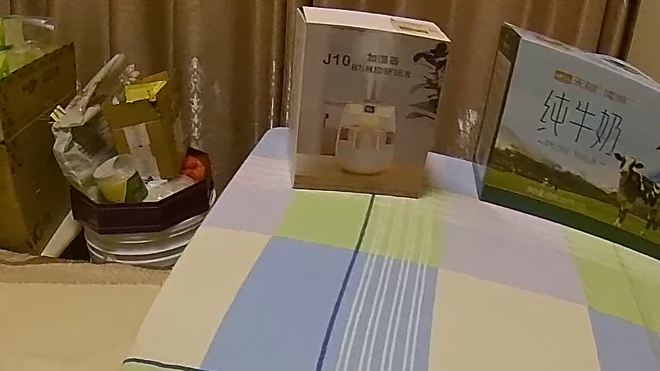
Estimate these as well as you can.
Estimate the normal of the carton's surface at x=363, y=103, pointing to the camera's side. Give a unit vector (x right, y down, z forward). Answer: (0.09, 0.44, -0.89)
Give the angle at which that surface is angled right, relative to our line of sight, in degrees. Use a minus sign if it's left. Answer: 9
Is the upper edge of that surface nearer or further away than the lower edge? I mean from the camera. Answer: Nearer
